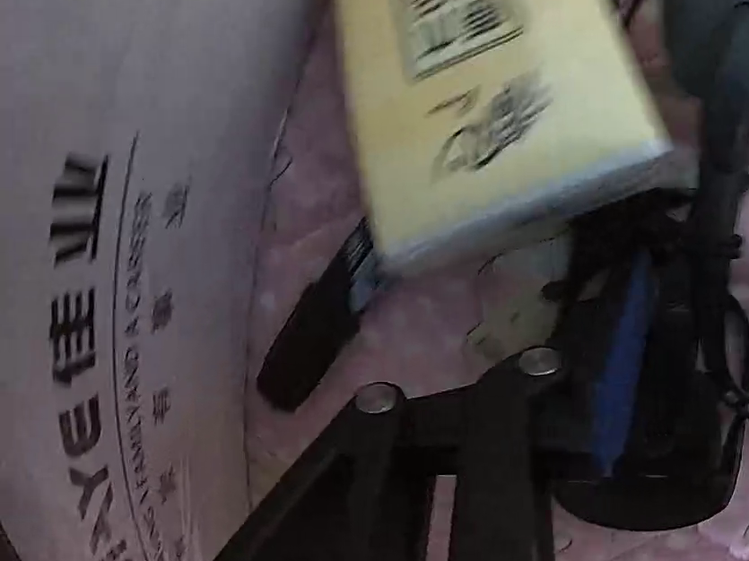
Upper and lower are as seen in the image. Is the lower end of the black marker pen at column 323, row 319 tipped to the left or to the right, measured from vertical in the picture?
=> left
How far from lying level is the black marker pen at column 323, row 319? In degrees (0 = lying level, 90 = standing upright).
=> 4°
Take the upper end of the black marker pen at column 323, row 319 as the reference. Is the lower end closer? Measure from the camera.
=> no
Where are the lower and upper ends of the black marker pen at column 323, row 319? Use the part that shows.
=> column 273, row 408 and column 380, row 231
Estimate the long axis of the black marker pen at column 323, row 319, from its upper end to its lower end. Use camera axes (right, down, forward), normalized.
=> x=-0.54, y=0.73, z=0.42
